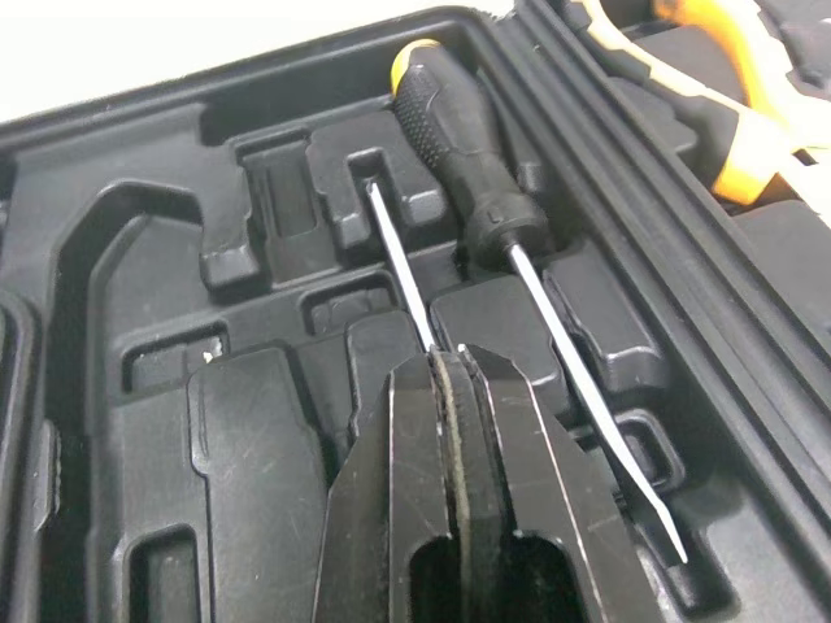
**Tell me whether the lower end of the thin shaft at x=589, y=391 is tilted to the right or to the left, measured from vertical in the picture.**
To the right.

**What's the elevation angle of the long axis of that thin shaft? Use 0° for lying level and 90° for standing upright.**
0°.

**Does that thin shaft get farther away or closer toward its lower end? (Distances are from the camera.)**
Closer.

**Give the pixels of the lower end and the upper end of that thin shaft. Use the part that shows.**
x=682, y=563 and x=511, y=246

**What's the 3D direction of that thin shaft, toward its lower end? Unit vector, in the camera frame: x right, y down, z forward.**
(0.33, 0.82, -0.48)

